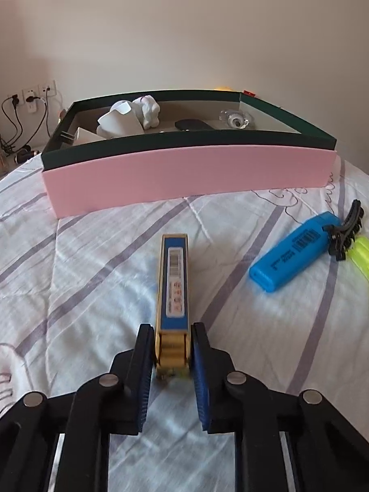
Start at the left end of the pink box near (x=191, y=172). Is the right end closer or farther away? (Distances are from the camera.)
Farther away.
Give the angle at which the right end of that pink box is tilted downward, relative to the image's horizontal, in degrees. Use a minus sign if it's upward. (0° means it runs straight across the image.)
-6
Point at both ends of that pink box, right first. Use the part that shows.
(x=337, y=167) and (x=46, y=199)
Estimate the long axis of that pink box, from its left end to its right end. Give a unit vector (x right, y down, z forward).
[0.96, -0.18, 0.20]
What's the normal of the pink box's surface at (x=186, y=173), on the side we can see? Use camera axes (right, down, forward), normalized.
[0.27, 0.63, -0.73]
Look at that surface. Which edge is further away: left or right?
Right.
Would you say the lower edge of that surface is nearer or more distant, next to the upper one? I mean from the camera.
More distant.
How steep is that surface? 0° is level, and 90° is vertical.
87°.
